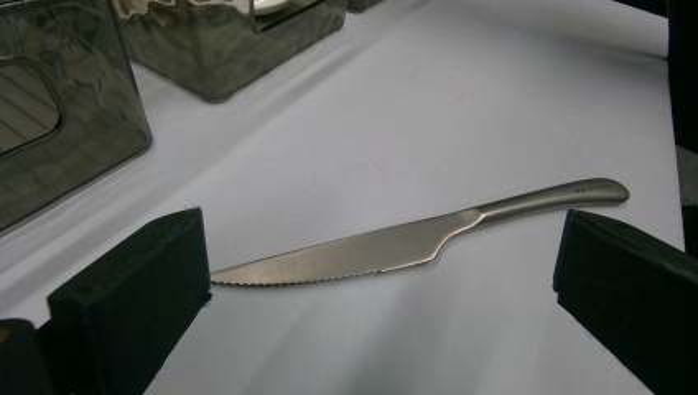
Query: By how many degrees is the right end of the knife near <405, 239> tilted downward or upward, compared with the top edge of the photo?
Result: 15 degrees up
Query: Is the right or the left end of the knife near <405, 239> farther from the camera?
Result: right
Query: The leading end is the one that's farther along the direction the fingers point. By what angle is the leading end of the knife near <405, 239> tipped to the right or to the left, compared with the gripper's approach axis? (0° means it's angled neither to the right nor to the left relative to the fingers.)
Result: 68 degrees right
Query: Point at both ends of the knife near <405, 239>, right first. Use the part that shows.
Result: <623, 179> and <213, 291>
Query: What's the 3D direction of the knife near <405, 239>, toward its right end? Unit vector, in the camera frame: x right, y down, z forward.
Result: x=0.92, y=-0.20, z=0.32
